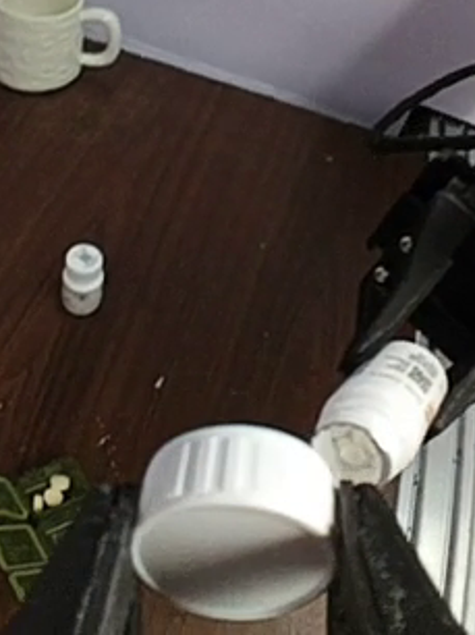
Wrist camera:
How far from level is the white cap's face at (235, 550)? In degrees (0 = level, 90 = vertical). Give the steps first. Normal (right, down, forward): x=-0.10, y=0.51, z=-0.85
Up: x=0.21, y=-0.56, z=-0.80
Result: 68°
